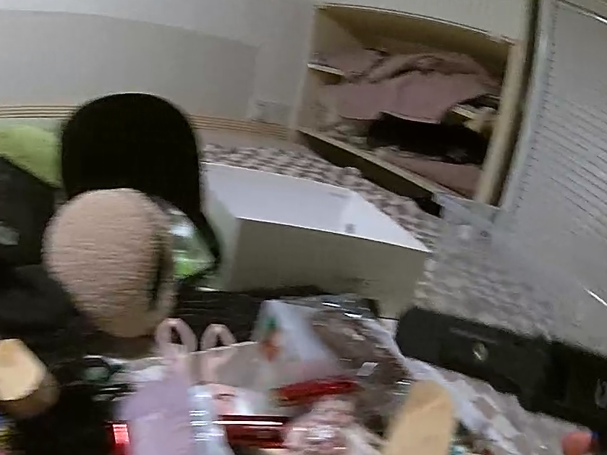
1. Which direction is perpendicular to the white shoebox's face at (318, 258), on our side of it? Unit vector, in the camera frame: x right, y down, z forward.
[0.40, 0.37, -0.84]
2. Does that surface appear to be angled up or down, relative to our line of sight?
Down.
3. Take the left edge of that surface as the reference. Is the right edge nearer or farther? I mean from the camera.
Farther.
